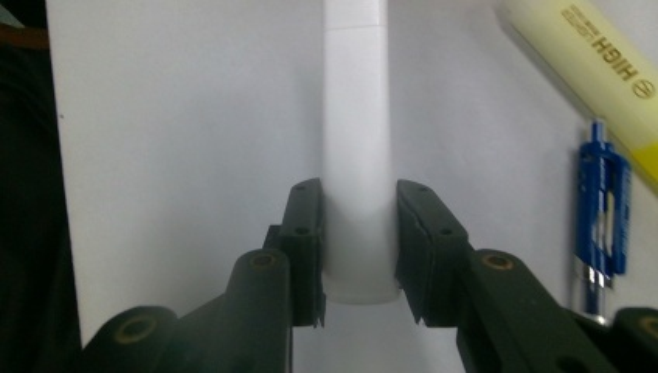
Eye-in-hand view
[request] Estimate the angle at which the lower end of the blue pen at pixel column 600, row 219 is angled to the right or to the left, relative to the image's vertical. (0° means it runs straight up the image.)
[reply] to the left by 3°
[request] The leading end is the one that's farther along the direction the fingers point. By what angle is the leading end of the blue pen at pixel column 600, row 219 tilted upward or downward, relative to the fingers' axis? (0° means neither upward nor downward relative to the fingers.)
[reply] upward by 63°
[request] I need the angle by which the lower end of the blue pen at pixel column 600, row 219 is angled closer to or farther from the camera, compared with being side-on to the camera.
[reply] closer to the camera by 10°
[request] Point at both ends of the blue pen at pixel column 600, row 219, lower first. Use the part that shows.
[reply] column 595, row 321 and column 605, row 119
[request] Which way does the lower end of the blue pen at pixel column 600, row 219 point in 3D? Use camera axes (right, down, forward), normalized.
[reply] (-0.18, 0.97, -0.16)
